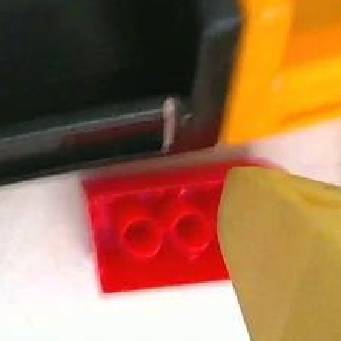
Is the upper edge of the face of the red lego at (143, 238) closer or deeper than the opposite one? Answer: closer
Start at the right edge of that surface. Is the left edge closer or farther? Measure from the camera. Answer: closer
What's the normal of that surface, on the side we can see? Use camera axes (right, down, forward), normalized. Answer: x=0.25, y=0.15, z=-0.96
